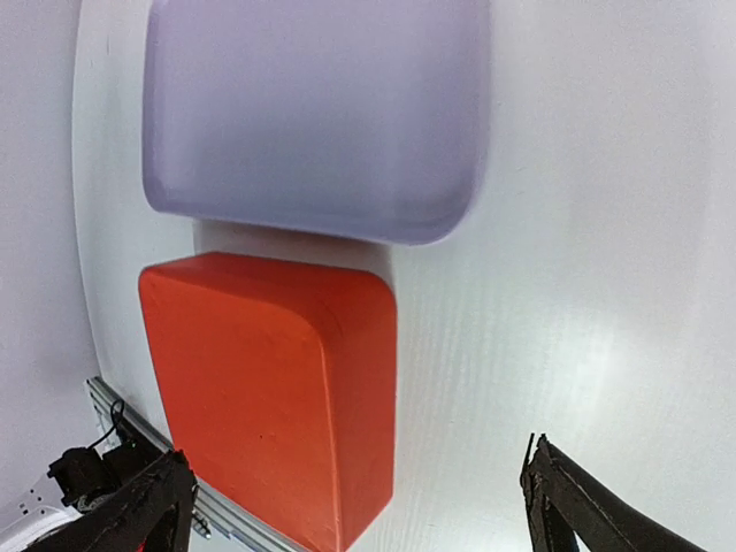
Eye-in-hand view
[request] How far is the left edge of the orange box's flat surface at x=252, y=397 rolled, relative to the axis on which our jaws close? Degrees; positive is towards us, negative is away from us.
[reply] -34
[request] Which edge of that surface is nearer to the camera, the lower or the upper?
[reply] The upper edge.
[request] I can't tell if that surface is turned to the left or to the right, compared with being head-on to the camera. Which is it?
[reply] Left.
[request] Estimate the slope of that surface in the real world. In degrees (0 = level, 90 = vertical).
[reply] 1°.
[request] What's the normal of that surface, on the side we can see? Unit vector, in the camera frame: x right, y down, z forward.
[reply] x=-0.53, y=0.22, z=-0.82
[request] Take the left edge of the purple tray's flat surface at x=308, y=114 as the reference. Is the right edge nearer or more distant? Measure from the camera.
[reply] Nearer.
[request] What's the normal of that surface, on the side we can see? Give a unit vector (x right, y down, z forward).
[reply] x=-0.53, y=0.24, z=-0.81
